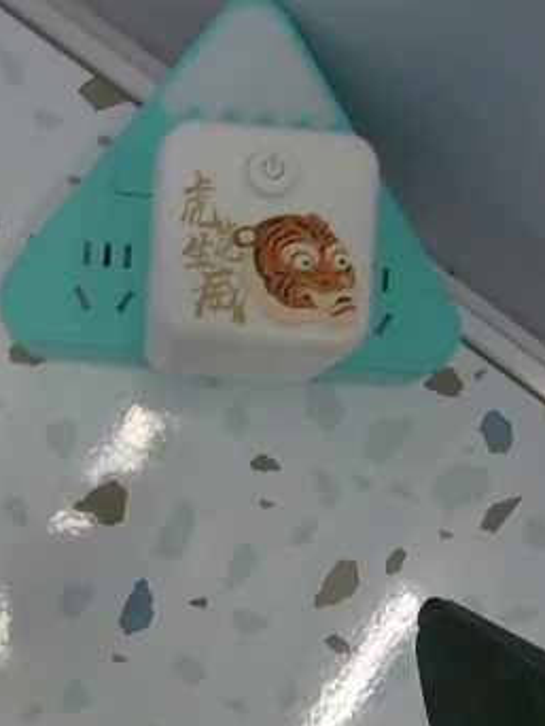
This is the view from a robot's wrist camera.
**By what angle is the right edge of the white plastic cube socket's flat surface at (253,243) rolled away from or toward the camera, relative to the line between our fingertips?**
4 degrees away from the camera.

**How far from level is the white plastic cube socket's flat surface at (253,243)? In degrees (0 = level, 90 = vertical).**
1 degree.

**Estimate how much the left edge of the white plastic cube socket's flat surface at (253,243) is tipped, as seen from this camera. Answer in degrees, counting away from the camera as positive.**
-9

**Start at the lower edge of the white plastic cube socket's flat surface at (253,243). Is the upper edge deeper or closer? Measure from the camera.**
Deeper.

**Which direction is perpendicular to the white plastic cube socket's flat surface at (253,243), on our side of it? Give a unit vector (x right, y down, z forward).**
[0.18, -0.15, -0.97]

